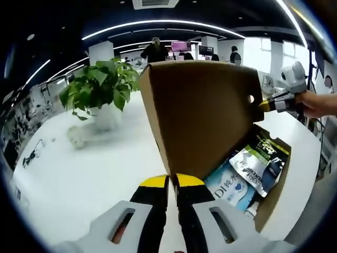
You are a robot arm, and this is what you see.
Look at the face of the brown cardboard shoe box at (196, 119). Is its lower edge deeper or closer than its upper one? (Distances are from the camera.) Deeper
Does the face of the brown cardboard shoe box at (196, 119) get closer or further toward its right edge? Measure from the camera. Further
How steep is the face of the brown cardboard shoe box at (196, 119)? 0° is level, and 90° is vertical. 75 deg
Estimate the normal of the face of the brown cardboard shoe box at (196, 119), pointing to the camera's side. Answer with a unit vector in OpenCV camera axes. x=0.53, y=0.21, z=-0.82
